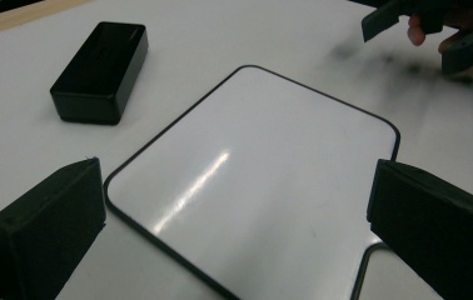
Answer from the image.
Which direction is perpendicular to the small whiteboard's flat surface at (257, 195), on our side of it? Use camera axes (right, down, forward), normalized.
(0.14, -0.66, -0.74)
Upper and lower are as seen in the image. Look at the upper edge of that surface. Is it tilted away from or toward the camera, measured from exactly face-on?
away
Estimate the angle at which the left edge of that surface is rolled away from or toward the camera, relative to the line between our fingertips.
toward by 4°
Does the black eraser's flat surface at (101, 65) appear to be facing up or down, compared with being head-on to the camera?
up
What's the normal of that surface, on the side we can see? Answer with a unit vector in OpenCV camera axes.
(0.15, -0.66, -0.73)
